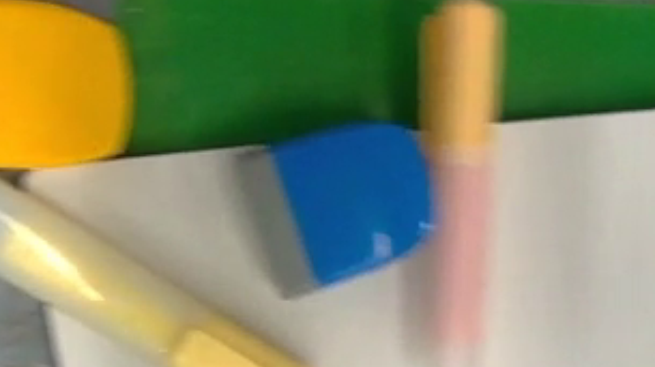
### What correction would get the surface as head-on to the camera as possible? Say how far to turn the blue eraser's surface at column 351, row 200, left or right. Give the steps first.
Normal (right, down, forward): (0.22, 0.03, -0.97)
Result: Turn it left by 14 degrees.

